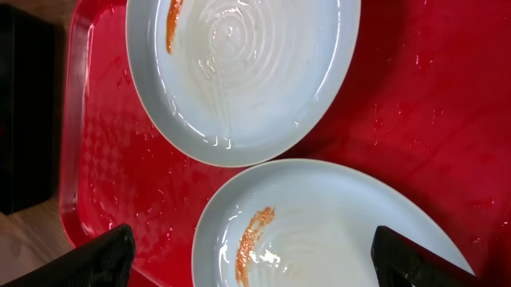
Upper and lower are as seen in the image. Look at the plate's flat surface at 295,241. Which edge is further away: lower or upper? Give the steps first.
Normal (right, down, forward): [-0.45, 0.10, -0.89]
Result: Lower
